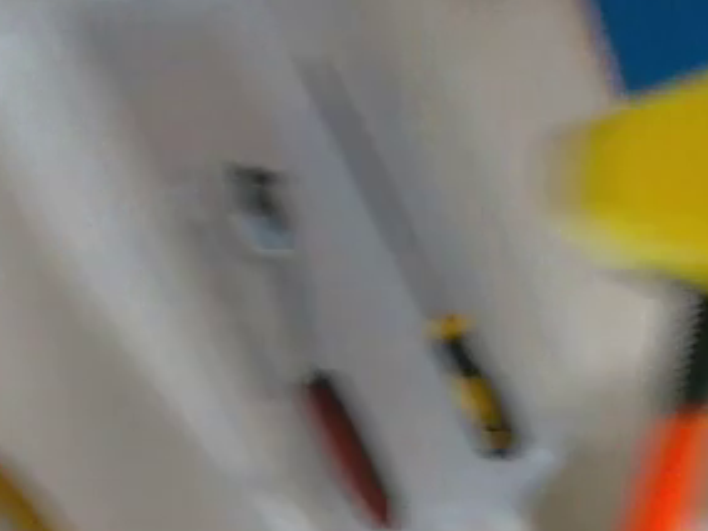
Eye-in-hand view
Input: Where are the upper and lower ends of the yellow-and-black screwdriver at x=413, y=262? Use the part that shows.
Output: x=313, y=57 and x=507, y=456
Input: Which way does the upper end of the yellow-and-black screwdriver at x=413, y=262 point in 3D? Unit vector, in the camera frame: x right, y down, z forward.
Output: [-0.46, -0.88, 0.13]
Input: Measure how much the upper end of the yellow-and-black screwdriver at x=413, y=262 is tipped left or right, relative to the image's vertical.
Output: Left by 26 degrees
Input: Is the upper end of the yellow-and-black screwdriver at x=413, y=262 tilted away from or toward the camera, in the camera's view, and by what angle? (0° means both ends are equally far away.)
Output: Away from the camera by 6 degrees
